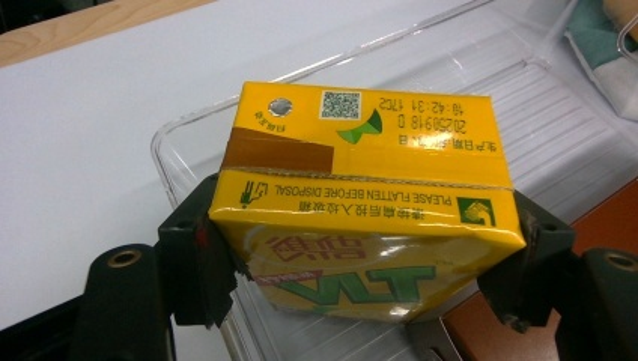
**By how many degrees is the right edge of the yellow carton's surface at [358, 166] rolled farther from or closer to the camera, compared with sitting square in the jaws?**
closer to the camera by 1 deg

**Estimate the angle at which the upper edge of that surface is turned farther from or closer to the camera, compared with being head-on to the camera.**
farther from the camera by 29 deg

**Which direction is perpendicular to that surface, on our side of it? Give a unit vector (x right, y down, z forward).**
x=-0.01, y=-0.45, z=-0.89

